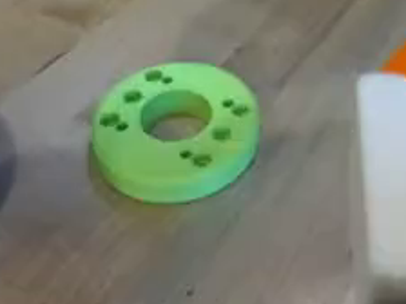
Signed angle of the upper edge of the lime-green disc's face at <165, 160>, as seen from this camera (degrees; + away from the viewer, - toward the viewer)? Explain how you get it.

Normal (right, down, forward): (-0.06, -0.64, -0.77)
Result: 39

